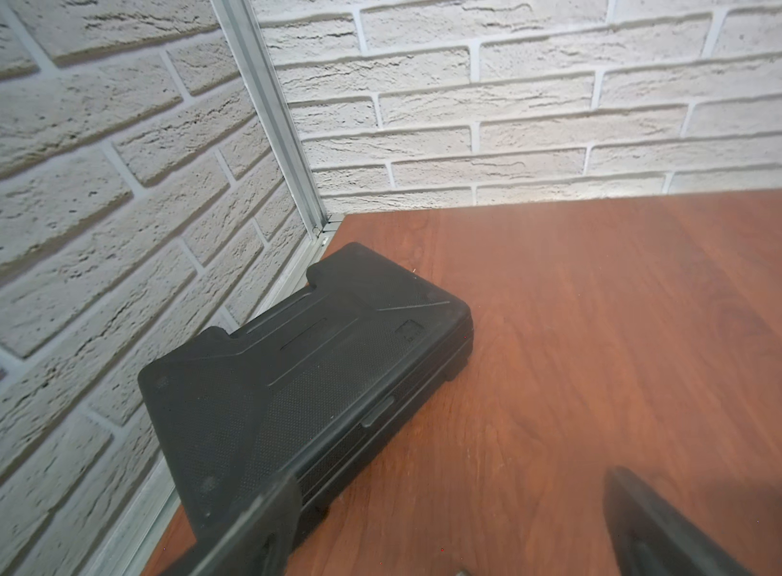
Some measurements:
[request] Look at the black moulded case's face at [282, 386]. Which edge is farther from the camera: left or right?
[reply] Left
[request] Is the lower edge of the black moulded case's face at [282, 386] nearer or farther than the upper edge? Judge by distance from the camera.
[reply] Nearer
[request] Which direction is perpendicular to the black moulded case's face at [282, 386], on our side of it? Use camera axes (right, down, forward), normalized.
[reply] (-0.30, -0.74, -0.60)
